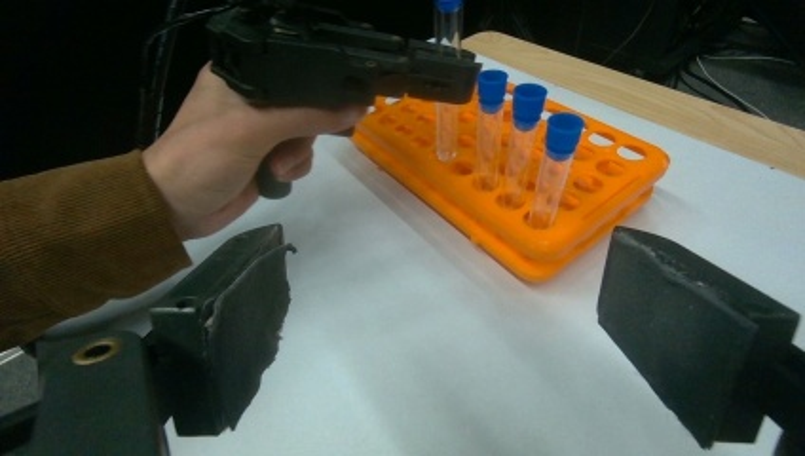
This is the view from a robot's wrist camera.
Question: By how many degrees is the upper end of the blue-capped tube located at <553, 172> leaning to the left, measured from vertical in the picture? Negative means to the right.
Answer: -14

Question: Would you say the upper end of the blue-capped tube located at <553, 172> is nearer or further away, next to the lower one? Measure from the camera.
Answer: nearer

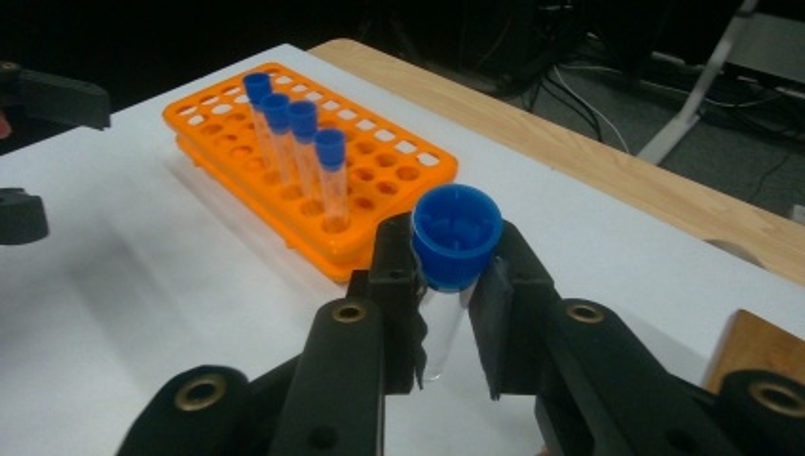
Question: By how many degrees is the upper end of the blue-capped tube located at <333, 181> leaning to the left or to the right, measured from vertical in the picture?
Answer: 6 deg left

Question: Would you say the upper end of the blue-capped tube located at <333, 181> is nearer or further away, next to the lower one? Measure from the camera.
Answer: nearer

